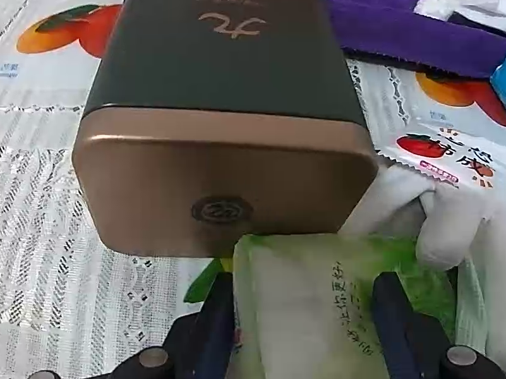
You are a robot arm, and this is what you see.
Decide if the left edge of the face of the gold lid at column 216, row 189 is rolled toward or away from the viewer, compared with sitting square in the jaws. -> Toward.
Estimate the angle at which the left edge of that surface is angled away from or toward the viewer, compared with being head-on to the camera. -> 2 degrees toward.
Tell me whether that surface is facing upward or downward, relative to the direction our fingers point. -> Down.
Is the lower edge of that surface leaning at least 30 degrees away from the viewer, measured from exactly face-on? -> Yes.
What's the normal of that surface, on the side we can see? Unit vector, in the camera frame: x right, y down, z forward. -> [0.08, 0.80, -0.59]
